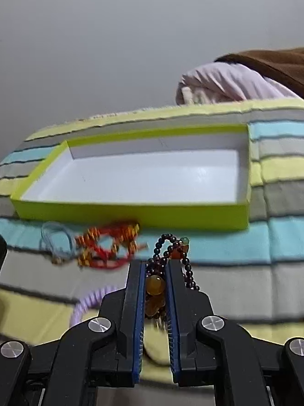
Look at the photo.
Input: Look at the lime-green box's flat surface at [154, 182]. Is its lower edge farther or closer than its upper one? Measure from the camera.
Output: closer
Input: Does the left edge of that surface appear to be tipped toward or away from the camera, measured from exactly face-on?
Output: away from the camera
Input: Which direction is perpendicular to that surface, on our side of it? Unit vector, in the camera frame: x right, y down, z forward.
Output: [-0.23, -0.76, -0.61]
